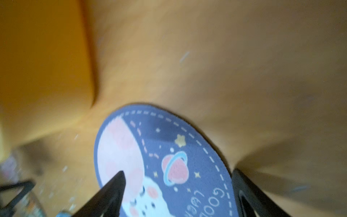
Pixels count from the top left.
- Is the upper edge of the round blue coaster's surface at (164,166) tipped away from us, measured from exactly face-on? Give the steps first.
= Normal (right, down, forward): (-0.39, 0.22, -0.90)
Result: No
